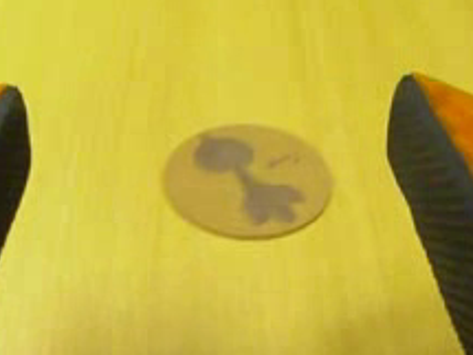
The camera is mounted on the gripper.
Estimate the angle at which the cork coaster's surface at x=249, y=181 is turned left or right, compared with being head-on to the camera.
4° right.
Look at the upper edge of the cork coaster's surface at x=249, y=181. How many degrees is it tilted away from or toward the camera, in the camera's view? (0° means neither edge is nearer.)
34° away.
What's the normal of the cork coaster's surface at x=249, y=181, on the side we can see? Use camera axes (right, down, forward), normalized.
(0.05, -0.57, -0.82)
